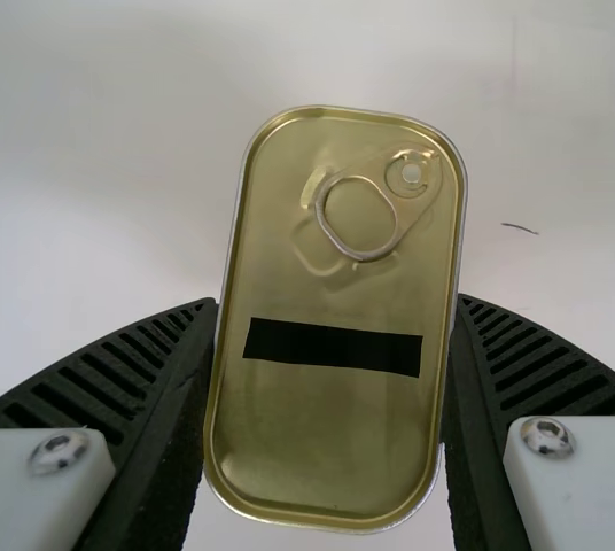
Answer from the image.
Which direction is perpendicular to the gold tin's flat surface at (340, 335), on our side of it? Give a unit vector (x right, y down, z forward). (-0.11, -0.10, -0.99)
